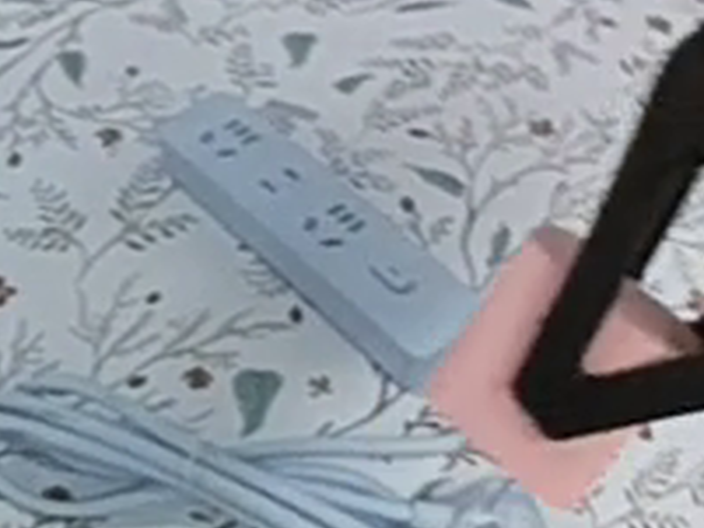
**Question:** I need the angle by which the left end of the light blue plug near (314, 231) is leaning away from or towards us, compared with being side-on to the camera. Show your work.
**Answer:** Ends: left (178, 106); right (447, 359)
Axis, right to left (right, down, forward): [-0.64, -0.61, 0.47]
Result: 31 degrees away

